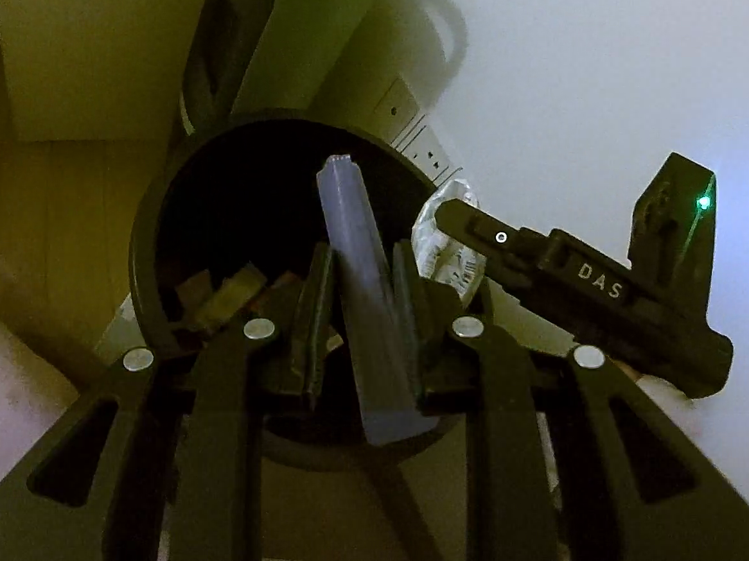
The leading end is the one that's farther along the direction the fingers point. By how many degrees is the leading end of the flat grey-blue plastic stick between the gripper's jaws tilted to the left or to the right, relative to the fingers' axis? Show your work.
Ends: upper (x=338, y=155); lower (x=400, y=442)
Axis, lower to upper (right, down, forward): x=-0.20, y=-0.88, z=0.42
Fingers: x=-0.03, y=-0.55, z=0.84
Result: 12 degrees left.
